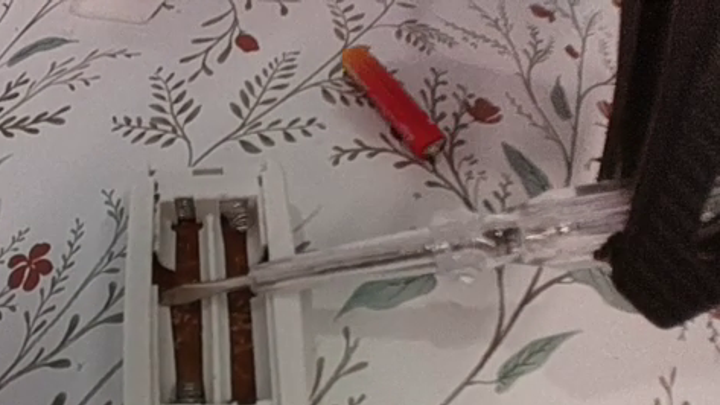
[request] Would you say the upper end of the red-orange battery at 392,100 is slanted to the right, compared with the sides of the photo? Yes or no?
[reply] no
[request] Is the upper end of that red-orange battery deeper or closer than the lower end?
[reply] deeper
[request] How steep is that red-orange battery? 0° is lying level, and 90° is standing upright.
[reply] 1°
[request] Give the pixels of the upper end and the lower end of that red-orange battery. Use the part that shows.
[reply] 347,48 and 435,154
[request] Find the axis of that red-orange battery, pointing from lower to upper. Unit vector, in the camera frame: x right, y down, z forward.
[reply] x=-0.49, y=-0.76, z=0.42
